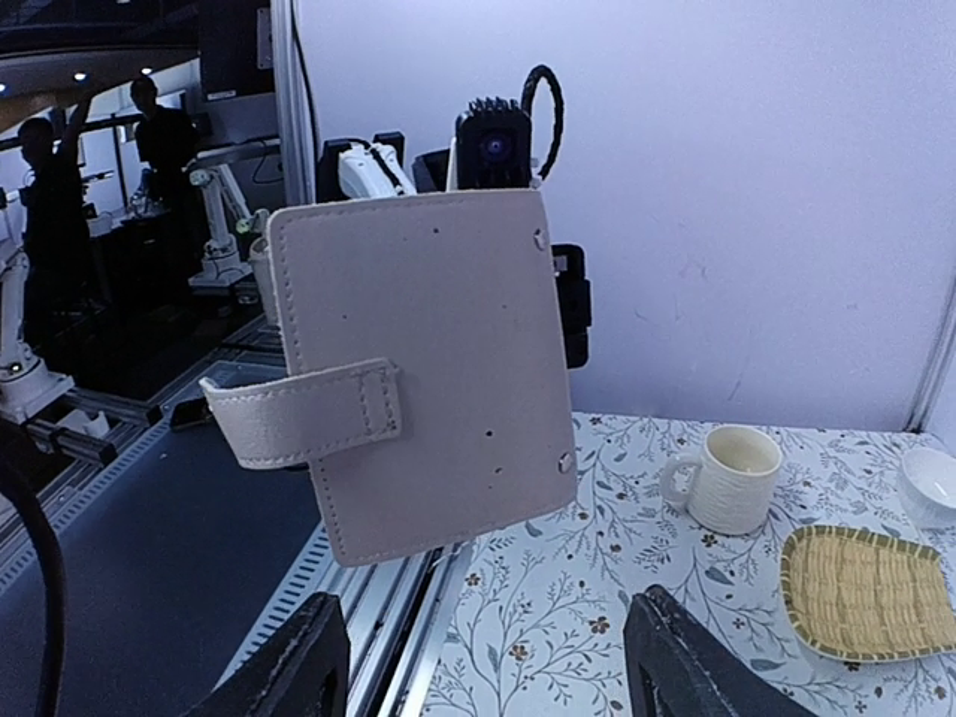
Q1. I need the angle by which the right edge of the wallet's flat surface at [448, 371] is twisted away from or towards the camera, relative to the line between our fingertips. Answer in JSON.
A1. {"direction": "away", "degrees": 18}

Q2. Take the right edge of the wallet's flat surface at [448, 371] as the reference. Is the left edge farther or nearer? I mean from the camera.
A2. nearer

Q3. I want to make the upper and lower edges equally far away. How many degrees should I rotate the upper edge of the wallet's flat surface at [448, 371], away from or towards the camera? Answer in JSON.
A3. {"turn": "away", "degrees": 3}

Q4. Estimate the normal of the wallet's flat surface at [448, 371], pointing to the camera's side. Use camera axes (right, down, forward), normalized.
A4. (0.30, 0.03, -0.95)

